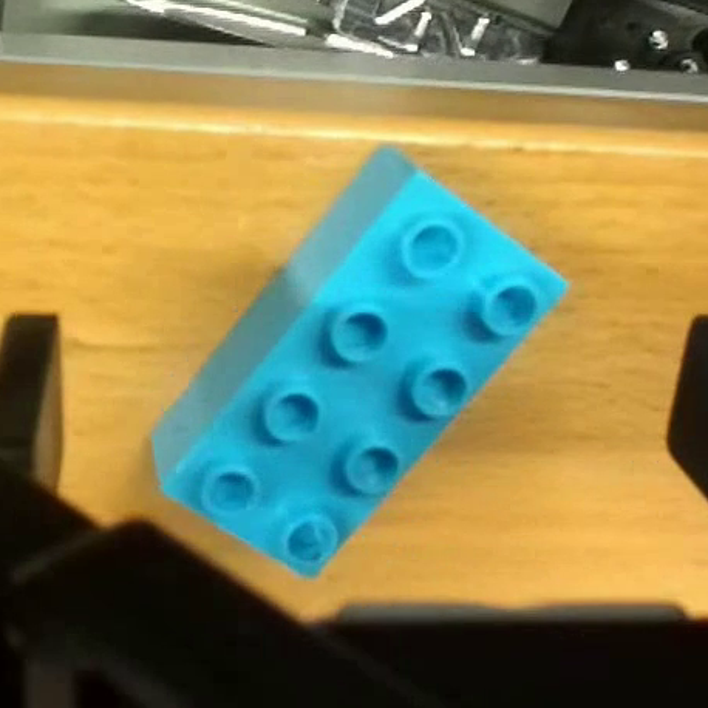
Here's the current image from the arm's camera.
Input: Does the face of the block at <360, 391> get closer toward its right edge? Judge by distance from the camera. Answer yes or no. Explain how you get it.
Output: Normal (right, down, forward): x=0.21, y=0.44, z=-0.87
Result: no
